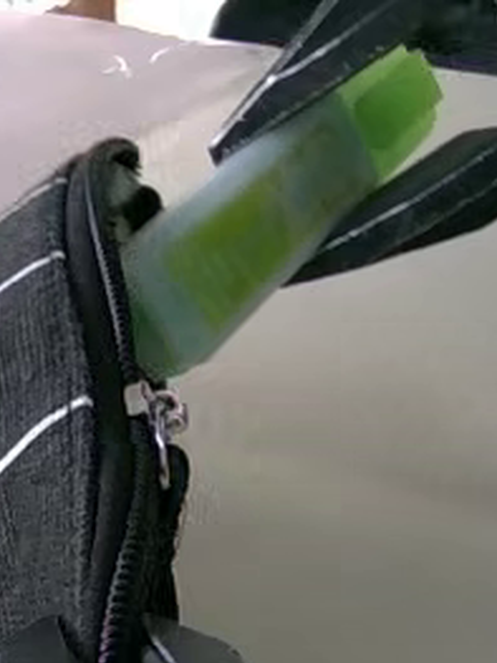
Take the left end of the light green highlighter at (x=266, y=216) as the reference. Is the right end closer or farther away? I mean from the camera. farther away
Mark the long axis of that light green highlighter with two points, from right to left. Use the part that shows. (x=431, y=69) and (x=123, y=343)
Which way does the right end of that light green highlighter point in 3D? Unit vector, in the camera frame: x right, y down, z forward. (0.55, -0.52, 0.65)
